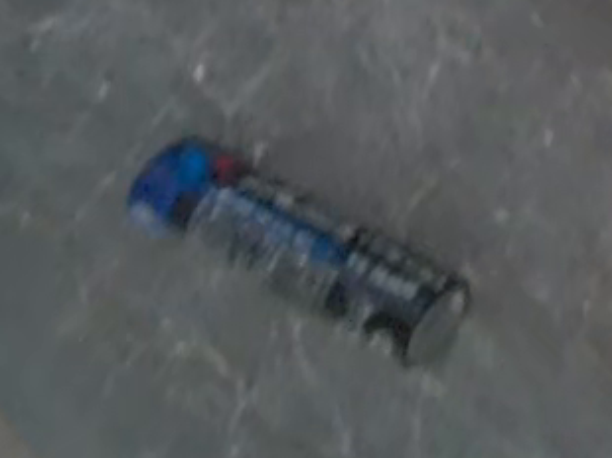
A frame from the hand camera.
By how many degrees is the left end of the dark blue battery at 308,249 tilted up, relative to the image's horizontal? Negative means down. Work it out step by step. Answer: Ends: left 150,159; right 456,333
Result: 30
